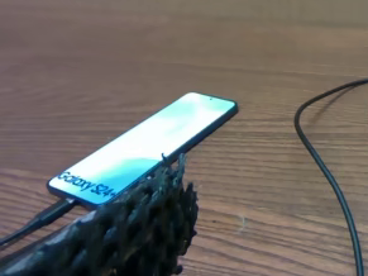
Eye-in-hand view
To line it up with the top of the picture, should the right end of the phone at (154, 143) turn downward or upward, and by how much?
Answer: Turn it 32 deg down
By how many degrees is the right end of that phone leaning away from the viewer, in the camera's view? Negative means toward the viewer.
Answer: 22
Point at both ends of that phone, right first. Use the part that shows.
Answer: (230, 95) and (59, 203)
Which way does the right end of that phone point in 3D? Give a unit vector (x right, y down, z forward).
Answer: [0.75, -0.52, 0.41]
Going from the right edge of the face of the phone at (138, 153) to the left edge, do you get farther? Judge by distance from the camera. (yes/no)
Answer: Yes
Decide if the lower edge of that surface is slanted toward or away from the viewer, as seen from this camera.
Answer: Toward
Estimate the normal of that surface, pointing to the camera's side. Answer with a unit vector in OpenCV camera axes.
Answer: [-0.27, -0.80, -0.54]
